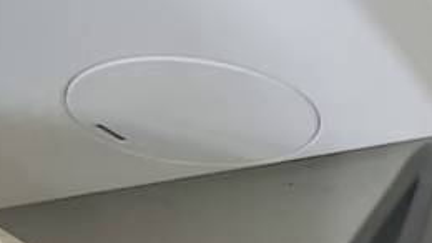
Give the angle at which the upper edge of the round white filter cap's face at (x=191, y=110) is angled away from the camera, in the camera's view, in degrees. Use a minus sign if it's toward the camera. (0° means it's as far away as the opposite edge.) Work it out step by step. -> Normal (right, down, forward): [-0.14, 0.89, -0.43]
Result: -64
